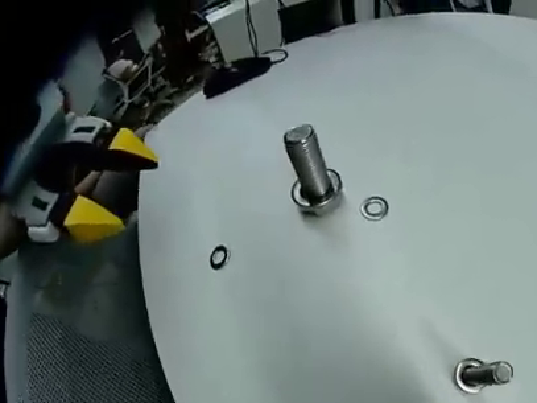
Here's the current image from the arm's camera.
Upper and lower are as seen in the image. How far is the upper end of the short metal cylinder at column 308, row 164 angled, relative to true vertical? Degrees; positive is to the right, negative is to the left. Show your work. Ends: upper column 295, row 126; lower column 322, row 201
Axis, lower to upper (right, down, forward): x=-0.40, y=-0.62, z=-0.68
Up: x=-0.40, y=-0.59, z=-0.70
Result: 1
